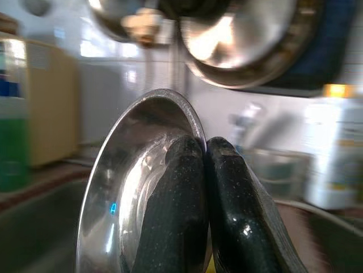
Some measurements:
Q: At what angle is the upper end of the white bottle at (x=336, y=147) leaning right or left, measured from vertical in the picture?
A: 2 degrees right.
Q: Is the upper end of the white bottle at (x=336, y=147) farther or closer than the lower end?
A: Closer.
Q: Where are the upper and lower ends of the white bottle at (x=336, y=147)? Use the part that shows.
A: (x=337, y=84) and (x=334, y=211)
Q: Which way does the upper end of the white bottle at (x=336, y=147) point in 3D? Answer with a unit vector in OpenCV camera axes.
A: x=-0.03, y=-1.00, z=-0.09
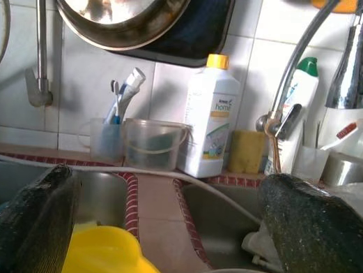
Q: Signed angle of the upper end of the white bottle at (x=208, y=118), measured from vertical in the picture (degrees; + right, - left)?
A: 8
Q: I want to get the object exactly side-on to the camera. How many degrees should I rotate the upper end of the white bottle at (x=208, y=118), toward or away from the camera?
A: Turn it 4 degrees away from the camera.
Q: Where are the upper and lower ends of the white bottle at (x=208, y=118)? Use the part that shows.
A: (x=218, y=54) and (x=200, y=177)
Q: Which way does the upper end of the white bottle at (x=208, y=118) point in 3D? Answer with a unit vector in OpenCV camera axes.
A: x=0.12, y=-0.98, z=-0.15
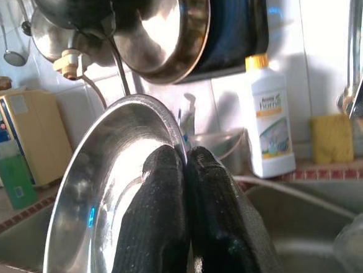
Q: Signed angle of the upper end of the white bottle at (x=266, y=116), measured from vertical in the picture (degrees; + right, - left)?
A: -9
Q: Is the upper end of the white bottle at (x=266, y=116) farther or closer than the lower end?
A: Closer.
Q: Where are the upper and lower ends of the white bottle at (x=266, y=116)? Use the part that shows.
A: (x=256, y=54) and (x=275, y=176)
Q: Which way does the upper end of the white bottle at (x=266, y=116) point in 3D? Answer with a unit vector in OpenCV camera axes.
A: x=-0.21, y=-0.96, z=-0.17
